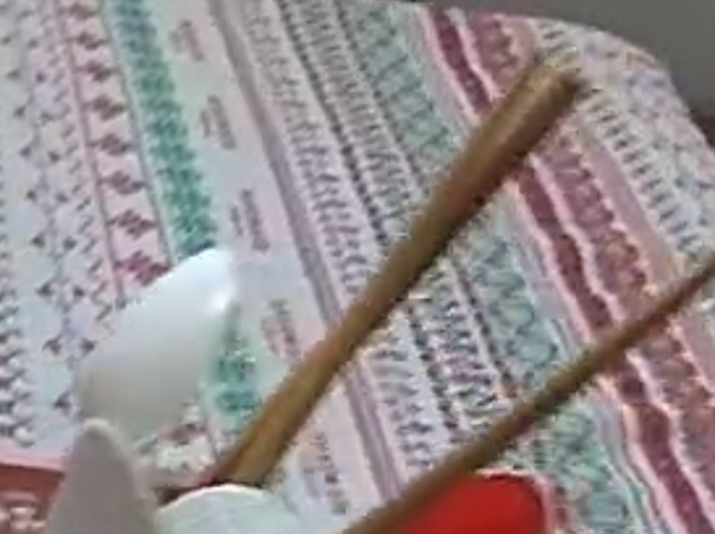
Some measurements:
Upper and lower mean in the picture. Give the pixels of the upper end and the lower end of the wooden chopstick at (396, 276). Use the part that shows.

(564, 65) and (224, 486)

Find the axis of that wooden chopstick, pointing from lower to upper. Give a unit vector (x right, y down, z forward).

(0.63, -0.77, 0.00)

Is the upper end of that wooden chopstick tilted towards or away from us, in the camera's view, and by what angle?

0 deg

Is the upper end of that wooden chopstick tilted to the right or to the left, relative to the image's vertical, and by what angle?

39 deg right

